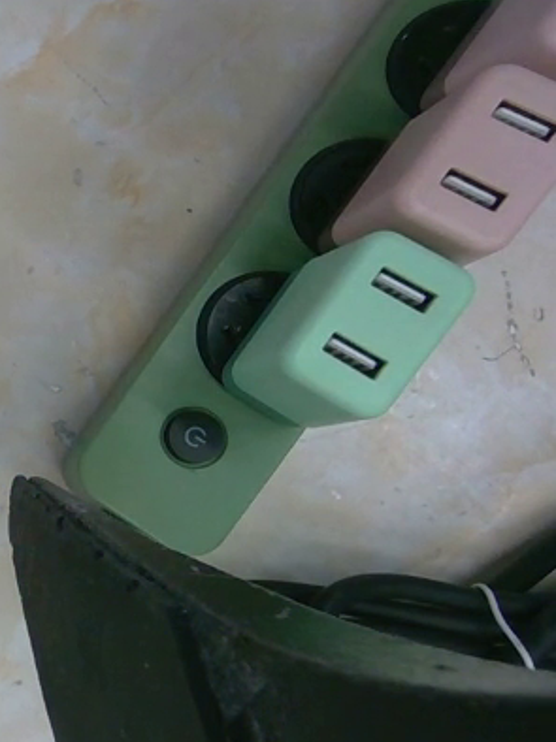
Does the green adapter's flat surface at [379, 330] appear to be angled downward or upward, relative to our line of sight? up
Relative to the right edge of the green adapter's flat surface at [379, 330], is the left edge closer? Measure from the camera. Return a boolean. true
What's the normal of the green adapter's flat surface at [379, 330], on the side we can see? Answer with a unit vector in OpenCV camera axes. (0.33, -0.10, -0.94)
